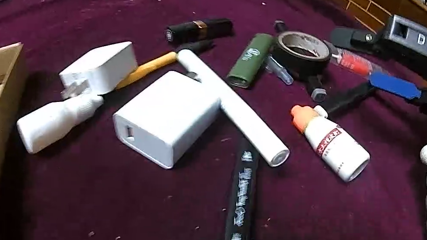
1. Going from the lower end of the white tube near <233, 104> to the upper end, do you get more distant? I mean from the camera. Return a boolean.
true
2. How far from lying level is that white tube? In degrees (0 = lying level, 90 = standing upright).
3 deg
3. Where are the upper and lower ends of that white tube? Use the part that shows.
<182, 48> and <283, 162>
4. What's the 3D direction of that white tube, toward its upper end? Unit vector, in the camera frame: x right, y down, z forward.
[-0.49, -0.64, 0.59]
